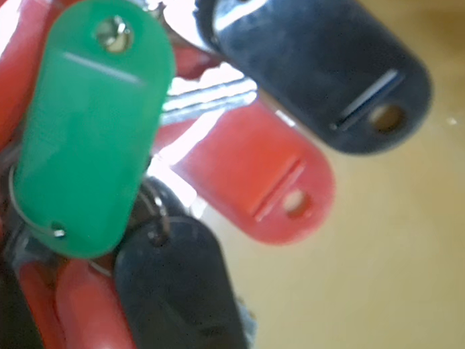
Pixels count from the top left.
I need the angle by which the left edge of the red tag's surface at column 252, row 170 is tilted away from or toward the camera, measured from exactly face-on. 27 deg toward
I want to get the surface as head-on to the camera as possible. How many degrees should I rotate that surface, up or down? Turn it 24 deg up
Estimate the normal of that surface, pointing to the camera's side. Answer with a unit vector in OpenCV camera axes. [0.39, 0.38, -0.84]
